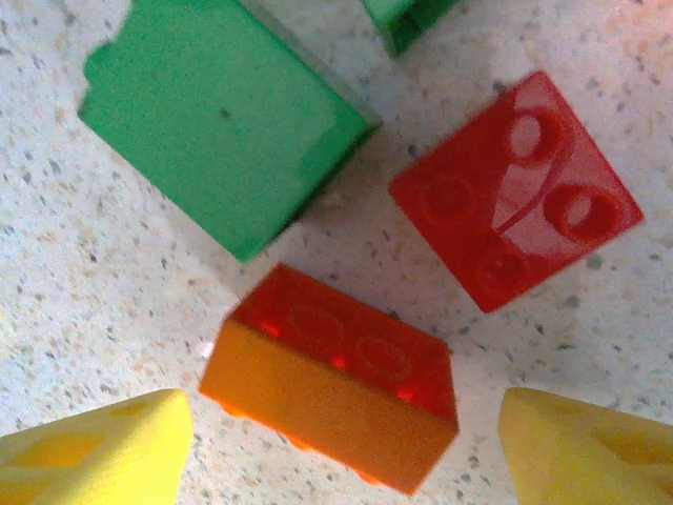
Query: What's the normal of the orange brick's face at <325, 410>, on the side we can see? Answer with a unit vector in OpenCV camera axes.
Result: (-0.15, 0.21, -0.97)
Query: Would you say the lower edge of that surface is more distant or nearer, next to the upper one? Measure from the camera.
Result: more distant
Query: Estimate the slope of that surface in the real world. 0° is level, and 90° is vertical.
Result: 6 deg
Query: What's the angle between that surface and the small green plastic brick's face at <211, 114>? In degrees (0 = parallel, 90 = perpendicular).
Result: 8 deg
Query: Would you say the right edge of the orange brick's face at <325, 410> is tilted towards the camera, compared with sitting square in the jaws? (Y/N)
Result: Y
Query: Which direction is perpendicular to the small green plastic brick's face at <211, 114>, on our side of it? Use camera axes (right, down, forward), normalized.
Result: (-0.22, 0.32, -0.92)
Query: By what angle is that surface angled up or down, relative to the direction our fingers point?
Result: up by 6 deg
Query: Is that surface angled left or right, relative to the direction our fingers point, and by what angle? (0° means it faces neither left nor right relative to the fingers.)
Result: left by 12 deg
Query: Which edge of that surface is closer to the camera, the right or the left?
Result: the right edge
